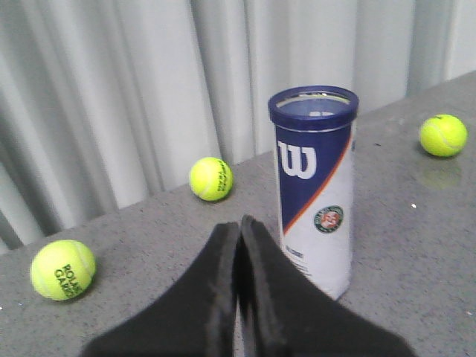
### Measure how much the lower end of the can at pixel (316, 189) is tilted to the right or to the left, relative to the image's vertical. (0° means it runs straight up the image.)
3° to the right

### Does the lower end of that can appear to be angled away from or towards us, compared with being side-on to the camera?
away from us

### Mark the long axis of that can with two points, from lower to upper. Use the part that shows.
(322, 298) and (311, 85)

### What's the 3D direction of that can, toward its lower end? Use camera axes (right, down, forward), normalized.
[0.14, 0.85, 0.50]

